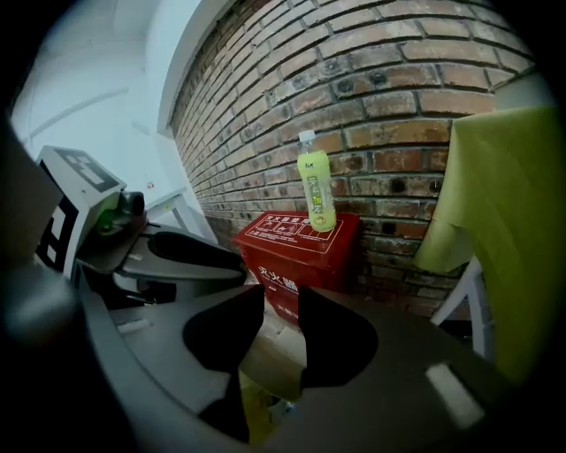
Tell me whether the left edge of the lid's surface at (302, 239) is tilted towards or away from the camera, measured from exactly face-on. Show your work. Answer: Normal (right, down, forward): (-0.32, -0.81, -0.50)
Result: away from the camera
